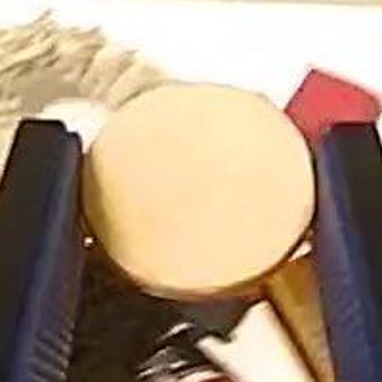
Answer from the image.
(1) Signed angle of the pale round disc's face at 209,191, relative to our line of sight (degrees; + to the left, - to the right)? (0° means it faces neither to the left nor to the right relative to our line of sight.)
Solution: -2
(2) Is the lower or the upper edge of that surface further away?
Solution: The upper edge
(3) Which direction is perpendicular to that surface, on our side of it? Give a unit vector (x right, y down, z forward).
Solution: (0.01, -0.35, -0.94)
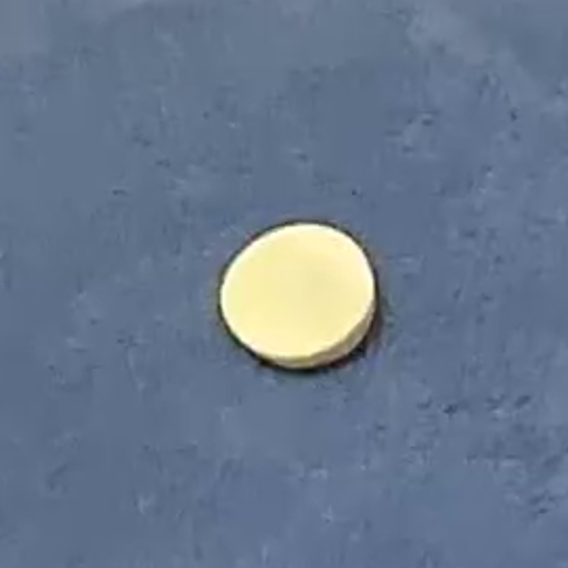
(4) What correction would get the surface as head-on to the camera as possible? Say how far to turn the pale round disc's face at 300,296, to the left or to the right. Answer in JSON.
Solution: {"turn": "right", "degrees": 14}
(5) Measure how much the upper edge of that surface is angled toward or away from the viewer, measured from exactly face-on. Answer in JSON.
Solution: {"direction": "away", "degrees": 28}
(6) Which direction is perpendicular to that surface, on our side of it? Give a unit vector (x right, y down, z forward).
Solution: (-0.23, -0.46, -0.86)
